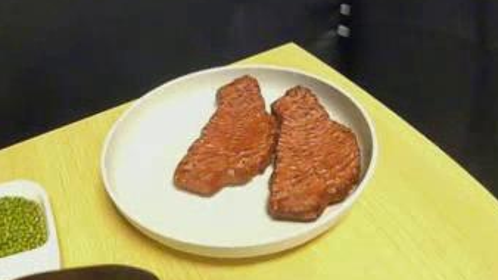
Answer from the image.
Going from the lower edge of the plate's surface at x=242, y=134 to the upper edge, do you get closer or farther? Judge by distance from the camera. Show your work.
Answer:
Normal (right, down, forward): x=-0.16, y=-0.71, z=-0.68
Result: farther
